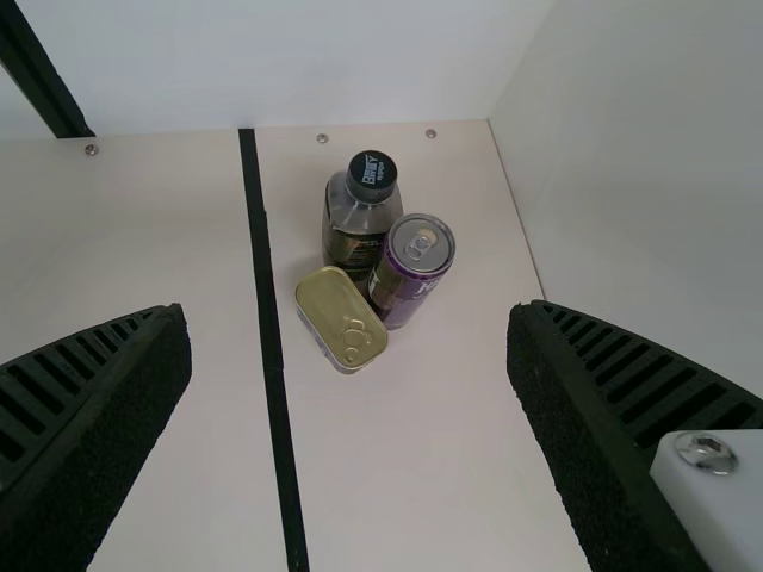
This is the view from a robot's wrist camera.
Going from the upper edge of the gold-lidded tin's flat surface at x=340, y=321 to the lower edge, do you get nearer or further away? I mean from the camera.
nearer
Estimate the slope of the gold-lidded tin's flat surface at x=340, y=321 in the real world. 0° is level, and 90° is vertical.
4°
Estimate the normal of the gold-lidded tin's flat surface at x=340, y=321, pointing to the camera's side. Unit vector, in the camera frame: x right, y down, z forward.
(0.14, -0.32, -0.94)
